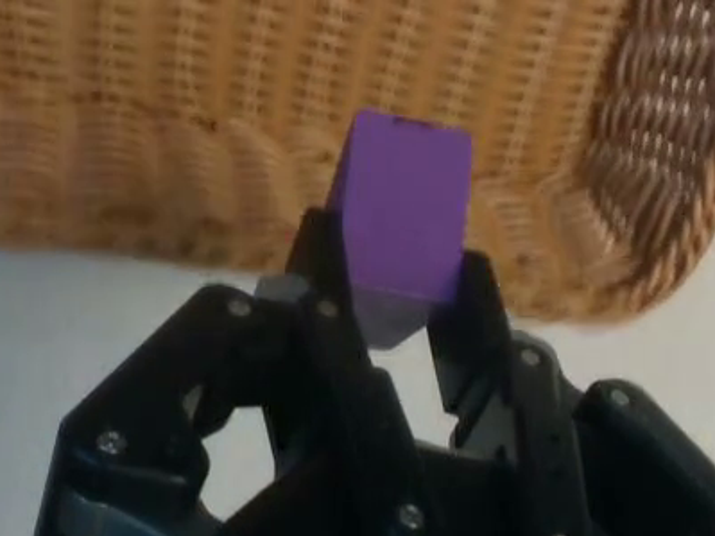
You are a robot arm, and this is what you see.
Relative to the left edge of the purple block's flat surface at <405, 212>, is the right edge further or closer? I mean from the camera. further
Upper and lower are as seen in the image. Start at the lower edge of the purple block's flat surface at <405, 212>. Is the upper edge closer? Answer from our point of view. no
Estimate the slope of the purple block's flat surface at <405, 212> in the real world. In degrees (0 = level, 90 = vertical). 49 degrees
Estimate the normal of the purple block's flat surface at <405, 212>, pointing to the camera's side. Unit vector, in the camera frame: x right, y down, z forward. [0.20, -0.45, -0.87]
